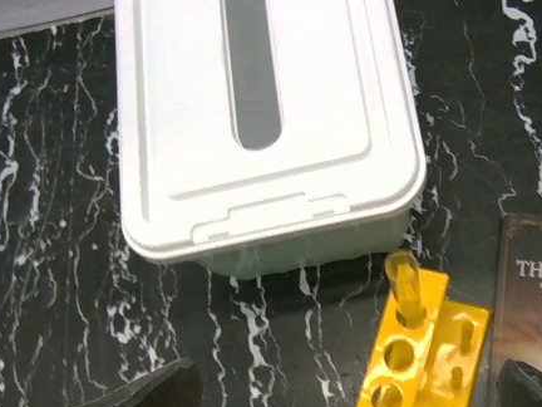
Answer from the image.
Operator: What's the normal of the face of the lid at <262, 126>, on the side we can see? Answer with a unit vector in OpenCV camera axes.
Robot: x=-0.32, y=-0.38, z=-0.87
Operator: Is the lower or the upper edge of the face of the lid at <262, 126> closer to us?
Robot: Lower
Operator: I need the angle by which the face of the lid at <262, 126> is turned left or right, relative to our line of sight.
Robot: 22° left
